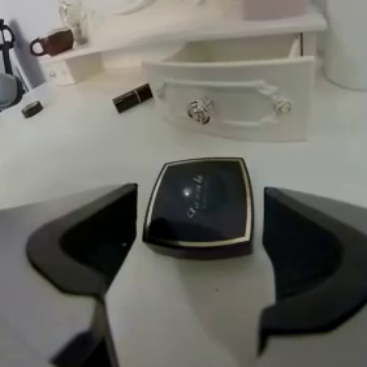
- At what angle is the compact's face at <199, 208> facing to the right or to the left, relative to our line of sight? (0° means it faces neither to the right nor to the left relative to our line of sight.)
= To the left by 12 degrees.
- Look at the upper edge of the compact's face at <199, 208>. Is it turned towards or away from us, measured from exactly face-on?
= Away from us.
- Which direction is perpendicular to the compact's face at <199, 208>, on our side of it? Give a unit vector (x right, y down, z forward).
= [-0.24, -0.58, -0.78]
